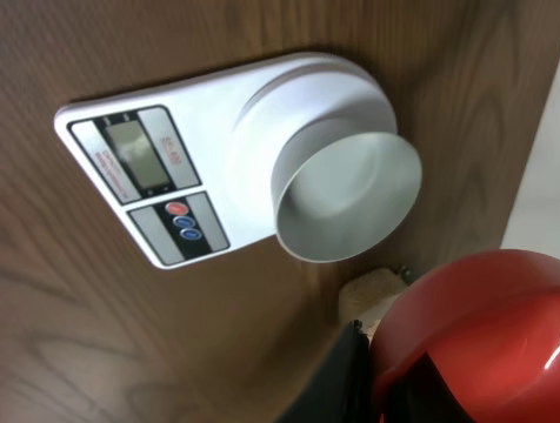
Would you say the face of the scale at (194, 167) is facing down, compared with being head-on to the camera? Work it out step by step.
Normal (right, down, forward): [0.17, 0.67, -0.72]
Result: yes

